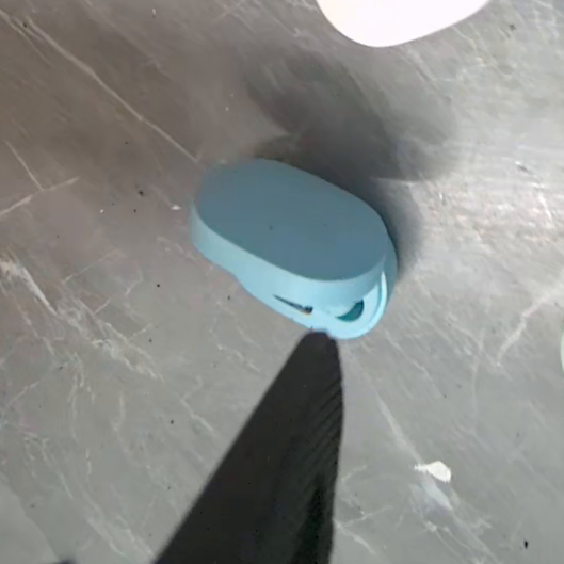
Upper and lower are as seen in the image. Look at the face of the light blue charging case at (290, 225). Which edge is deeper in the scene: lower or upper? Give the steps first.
Normal (right, down, forward): (0.13, -0.66, -0.74)
Result: upper
